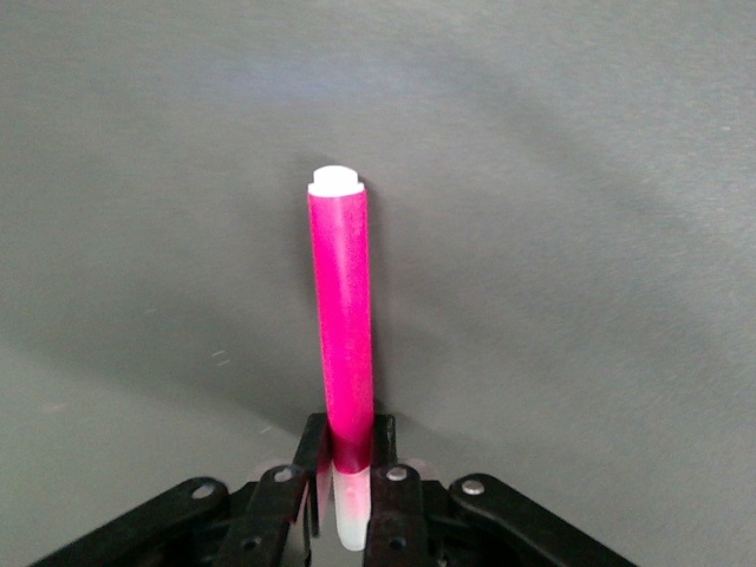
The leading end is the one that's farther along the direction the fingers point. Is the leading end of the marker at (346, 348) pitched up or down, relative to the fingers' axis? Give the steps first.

Ends: lower (355, 550); upper (338, 165)
Axis, upper to lower (right, down, forward): x=0.01, y=0.92, z=0.39
Fingers: x=0.01, y=-0.08, z=1.00
Result: down

